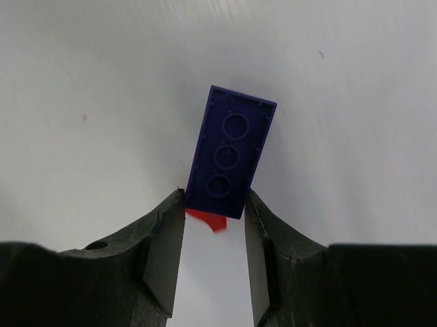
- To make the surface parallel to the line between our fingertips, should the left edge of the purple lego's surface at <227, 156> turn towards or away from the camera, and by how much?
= Turn it away from the camera by 2 degrees.
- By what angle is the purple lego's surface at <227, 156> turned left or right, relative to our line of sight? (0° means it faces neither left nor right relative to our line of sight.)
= Right by 2 degrees.
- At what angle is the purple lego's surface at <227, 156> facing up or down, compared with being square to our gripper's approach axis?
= Up by 31 degrees.
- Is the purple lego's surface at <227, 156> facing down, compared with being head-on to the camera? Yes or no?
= Yes.
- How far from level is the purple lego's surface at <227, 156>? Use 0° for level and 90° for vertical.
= 7 degrees.
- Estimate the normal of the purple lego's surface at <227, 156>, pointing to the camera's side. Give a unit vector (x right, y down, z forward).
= (0.01, 0.33, -0.94)
